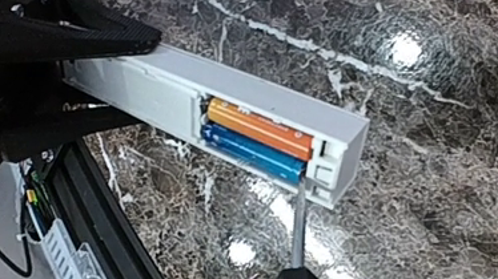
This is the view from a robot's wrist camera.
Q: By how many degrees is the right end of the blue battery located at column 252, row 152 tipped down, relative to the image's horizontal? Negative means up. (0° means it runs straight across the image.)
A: 24
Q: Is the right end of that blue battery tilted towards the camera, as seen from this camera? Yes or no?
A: Yes
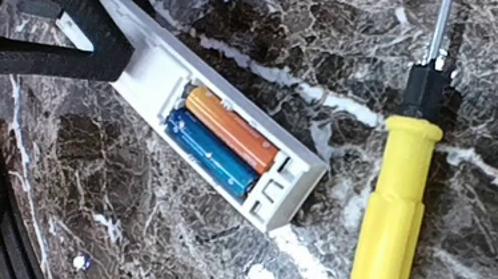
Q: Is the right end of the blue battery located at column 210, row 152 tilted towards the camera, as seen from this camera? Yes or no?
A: Yes
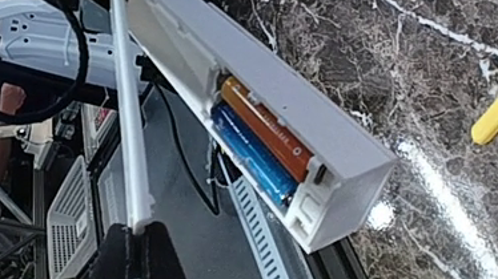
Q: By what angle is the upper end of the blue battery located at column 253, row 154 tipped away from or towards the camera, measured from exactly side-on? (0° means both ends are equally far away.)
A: Away from the camera by 36 degrees
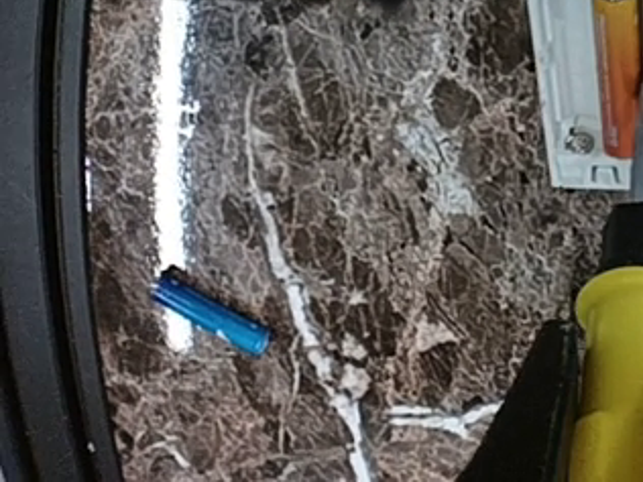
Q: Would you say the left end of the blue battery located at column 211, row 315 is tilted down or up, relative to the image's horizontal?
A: Up
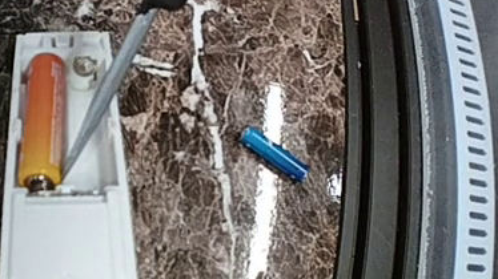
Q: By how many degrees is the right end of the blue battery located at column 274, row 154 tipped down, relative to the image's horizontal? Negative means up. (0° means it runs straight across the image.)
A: 36
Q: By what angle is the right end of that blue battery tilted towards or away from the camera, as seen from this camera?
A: Away from the camera by 7 degrees
